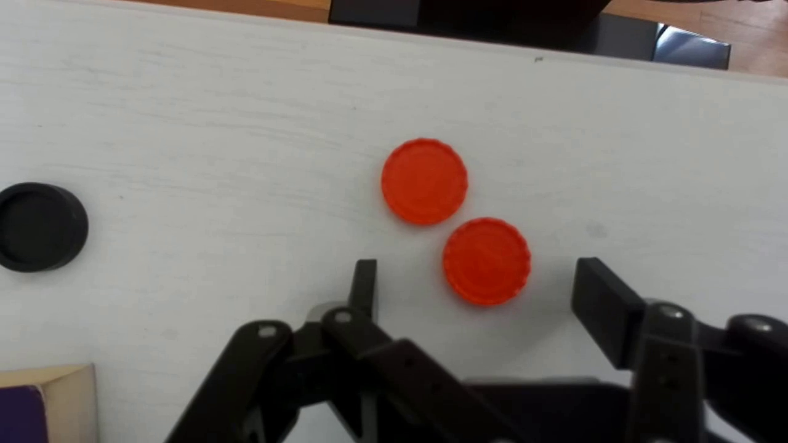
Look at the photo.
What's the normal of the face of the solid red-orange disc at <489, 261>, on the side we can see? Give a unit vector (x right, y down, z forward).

(0.03, -0.10, -0.99)

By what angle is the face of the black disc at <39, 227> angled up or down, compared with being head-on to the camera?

3° up

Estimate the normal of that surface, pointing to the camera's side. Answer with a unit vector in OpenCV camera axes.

(0.04, -0.05, -1.00)

